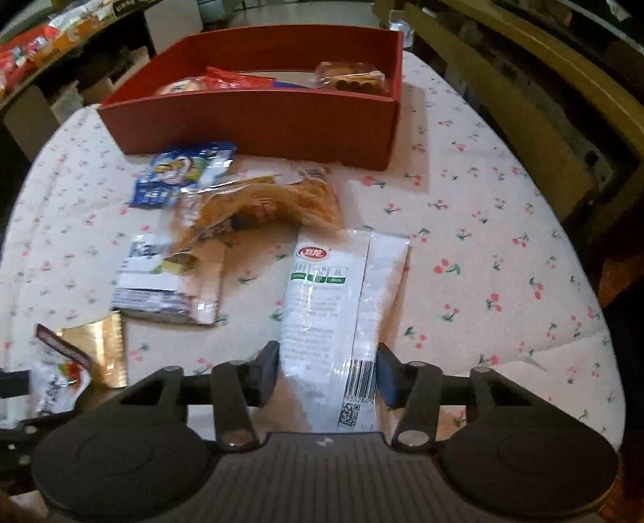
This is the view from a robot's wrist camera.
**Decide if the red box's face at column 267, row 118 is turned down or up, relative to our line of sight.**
Down.

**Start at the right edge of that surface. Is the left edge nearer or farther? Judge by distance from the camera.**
Farther.

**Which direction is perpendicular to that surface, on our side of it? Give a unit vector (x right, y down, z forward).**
[-0.22, 0.86, -0.47]

